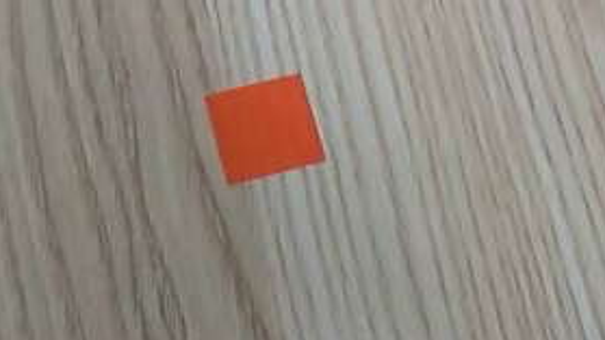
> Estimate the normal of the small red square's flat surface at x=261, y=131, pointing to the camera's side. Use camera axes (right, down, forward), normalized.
(0.01, -0.54, -0.84)
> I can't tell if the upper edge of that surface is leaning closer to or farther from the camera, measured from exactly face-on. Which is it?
farther from the camera
